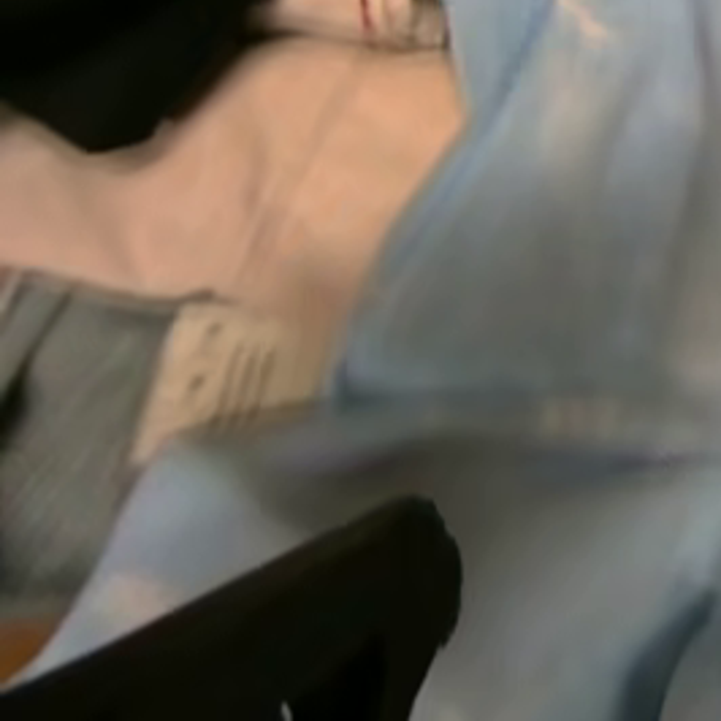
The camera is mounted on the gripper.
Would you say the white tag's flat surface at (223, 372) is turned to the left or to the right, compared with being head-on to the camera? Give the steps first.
Normal (right, down, forward): [-0.20, 0.17, -0.96]
Result: left
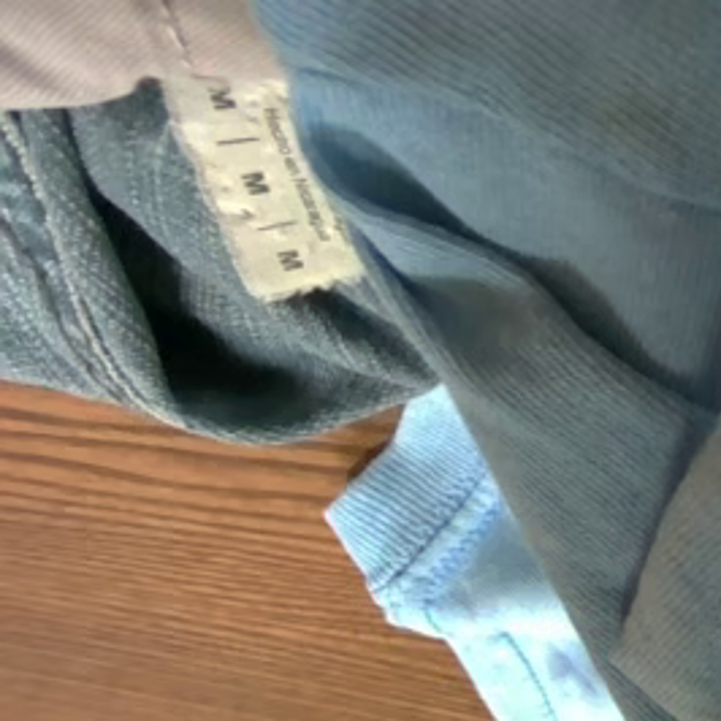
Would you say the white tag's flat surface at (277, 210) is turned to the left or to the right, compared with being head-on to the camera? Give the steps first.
Normal (right, down, forward): [-0.10, 0.55, -0.83]
Result: left
